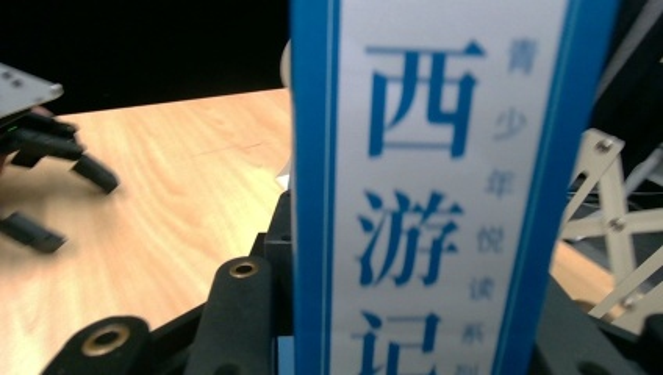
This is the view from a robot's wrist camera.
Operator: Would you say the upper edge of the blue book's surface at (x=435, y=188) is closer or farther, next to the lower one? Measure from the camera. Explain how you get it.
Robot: Normal (right, down, forward): (-0.01, 0.32, -0.95)
Result: closer
